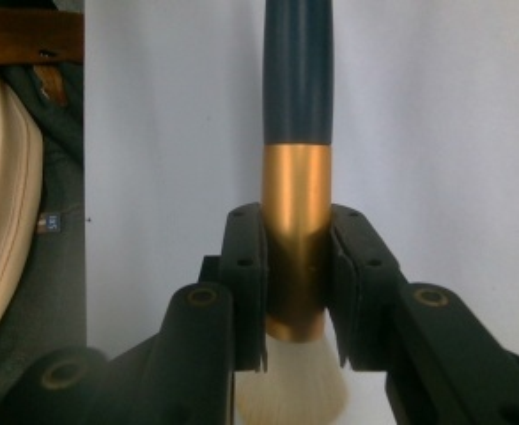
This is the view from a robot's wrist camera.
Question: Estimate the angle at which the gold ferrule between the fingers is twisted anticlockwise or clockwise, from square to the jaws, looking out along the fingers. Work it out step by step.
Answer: Ends: upper <299, 144>; lower <294, 340>
Axis, lower to upper (right, down, forward): x=0.02, y=-1.00, z=-0.09
Fingers: x=-0.01, y=-0.31, z=0.95
Result: 1° clockwise

